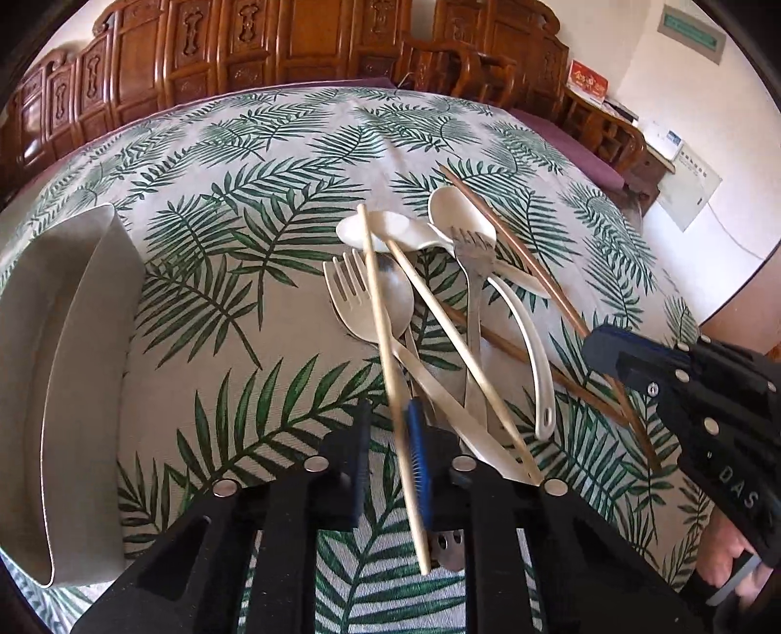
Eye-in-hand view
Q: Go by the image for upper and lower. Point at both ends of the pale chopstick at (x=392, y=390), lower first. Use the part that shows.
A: (x=425, y=575) and (x=361, y=203)
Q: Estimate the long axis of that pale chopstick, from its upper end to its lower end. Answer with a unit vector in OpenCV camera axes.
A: x=0.16, y=0.90, z=-0.41
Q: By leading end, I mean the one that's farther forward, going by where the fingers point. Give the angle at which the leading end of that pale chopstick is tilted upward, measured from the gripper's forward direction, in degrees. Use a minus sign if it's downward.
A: 53
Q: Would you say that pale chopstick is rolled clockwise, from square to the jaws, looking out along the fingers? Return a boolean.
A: false
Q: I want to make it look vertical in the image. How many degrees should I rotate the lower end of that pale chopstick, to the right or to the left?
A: turn it left by 10 degrees
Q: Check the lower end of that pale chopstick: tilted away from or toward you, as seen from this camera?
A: toward
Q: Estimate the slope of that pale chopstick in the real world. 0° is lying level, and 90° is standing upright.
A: 7 degrees
